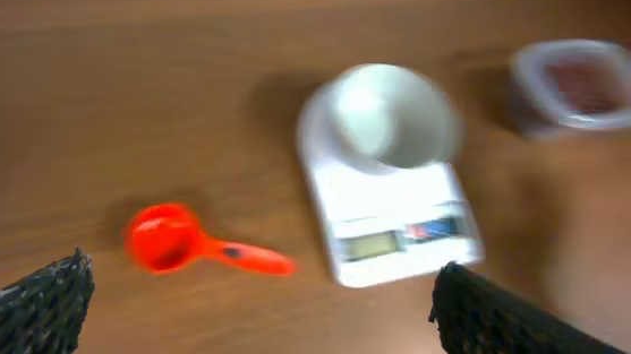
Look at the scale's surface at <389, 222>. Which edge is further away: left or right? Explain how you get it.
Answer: Normal (right, down, forward): (0.32, -0.29, -0.90)
Result: the right edge
